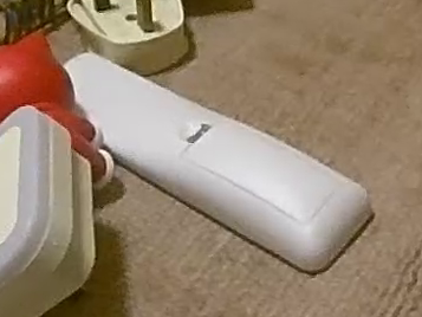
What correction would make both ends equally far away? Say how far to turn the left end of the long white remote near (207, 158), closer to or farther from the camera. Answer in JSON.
{"turn": "closer", "degrees": 32}
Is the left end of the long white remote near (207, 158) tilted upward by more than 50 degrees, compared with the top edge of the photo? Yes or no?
No.
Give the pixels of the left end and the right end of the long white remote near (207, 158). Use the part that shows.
(62, 70) and (352, 247)
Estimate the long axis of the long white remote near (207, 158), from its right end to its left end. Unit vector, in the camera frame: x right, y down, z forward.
[-0.74, -0.45, 0.50]
